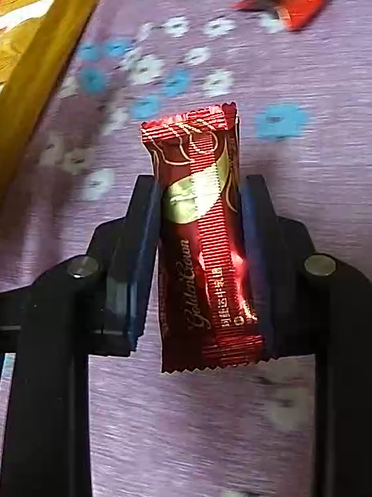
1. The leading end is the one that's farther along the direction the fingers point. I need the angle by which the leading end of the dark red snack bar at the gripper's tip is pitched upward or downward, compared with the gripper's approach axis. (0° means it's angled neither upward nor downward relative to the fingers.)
41° up
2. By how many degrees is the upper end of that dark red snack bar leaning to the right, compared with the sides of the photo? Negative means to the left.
-4
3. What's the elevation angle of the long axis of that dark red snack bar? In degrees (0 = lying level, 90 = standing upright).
13°
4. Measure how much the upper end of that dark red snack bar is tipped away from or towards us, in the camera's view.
13° away
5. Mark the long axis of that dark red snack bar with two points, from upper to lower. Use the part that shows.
<193, 106> and <211, 370>
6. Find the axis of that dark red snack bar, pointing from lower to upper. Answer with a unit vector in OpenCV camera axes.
(-0.05, -0.98, 0.18)
